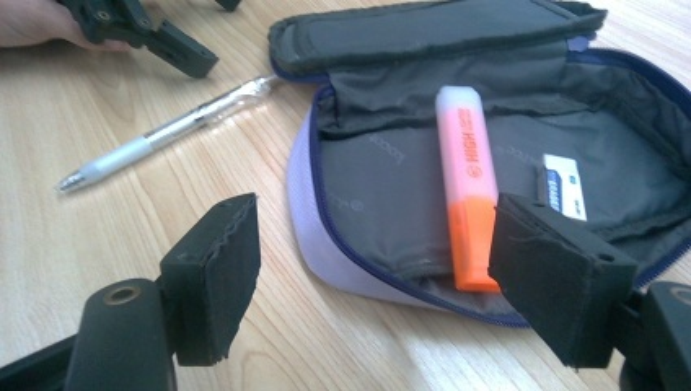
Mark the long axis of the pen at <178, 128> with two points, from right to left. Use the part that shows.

<279, 77> and <57, 189>

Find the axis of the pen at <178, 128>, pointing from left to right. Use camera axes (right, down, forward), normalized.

(0.77, -0.53, 0.35)

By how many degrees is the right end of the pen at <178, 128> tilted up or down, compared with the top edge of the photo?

27° up

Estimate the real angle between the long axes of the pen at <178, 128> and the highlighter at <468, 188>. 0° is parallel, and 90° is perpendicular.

44°

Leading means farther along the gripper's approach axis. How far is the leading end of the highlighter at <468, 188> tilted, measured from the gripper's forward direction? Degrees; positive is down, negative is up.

-42

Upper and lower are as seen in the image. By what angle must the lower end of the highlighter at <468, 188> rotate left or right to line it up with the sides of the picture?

Turn it 5° left

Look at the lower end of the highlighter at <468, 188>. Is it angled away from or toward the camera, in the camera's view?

Toward

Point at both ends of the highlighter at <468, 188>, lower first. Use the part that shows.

<476, 292> and <460, 84>

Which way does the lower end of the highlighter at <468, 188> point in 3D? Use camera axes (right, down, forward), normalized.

(-0.11, 0.86, -0.50)

